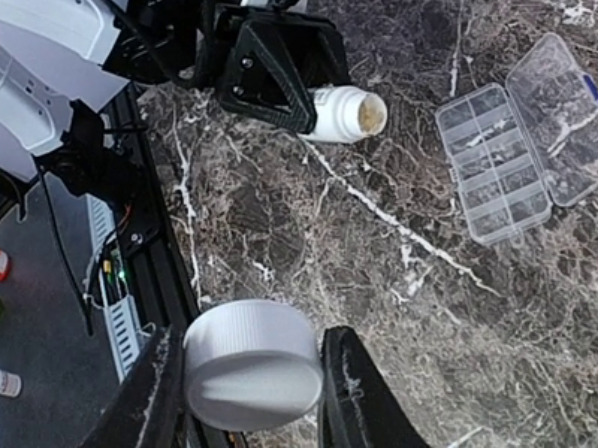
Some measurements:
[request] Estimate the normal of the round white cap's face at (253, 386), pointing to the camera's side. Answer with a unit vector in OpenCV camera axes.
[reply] [0.13, 0.50, -0.86]
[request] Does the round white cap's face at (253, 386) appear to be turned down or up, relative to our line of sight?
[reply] Down
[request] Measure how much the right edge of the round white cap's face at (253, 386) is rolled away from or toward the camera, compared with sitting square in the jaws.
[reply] Away by 3 degrees
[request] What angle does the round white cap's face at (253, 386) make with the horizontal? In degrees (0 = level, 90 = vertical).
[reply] 64 degrees
